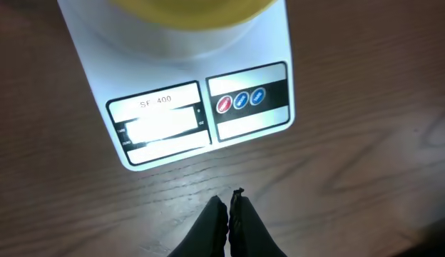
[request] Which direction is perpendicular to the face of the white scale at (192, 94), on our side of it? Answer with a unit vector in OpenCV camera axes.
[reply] x=0.25, y=0.34, z=-0.91
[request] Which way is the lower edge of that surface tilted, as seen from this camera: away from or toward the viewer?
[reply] away from the viewer
